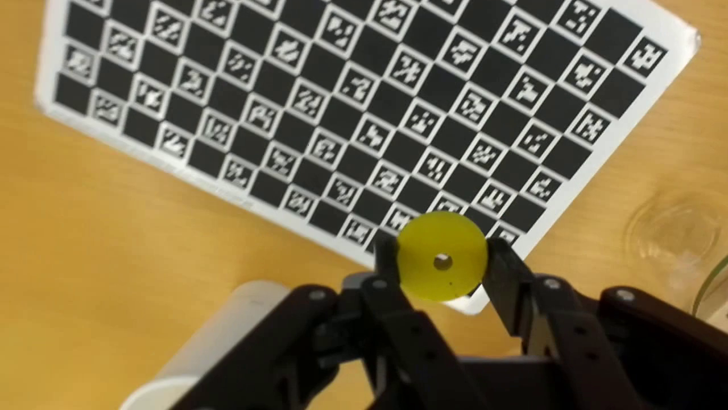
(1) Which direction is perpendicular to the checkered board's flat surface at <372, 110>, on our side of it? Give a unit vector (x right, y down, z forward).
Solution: (-0.08, 0.43, -0.90)
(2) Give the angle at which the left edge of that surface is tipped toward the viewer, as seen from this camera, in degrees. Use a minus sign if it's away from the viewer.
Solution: -3
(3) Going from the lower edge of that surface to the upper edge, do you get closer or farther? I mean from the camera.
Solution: closer
